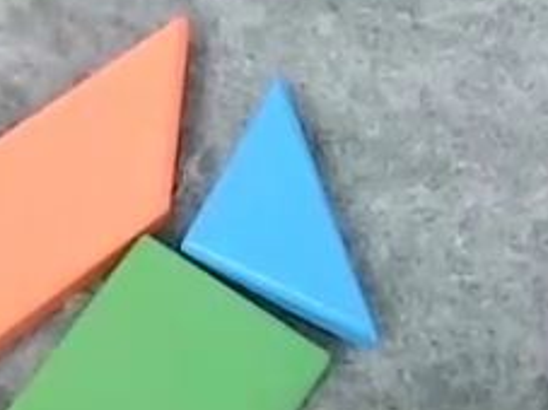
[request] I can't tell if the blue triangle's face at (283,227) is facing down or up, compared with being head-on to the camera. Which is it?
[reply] up
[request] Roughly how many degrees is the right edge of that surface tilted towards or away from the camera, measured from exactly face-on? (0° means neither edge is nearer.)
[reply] 1° away
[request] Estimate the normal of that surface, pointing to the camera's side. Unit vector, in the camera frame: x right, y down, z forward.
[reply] (0.00, -0.34, -0.94)
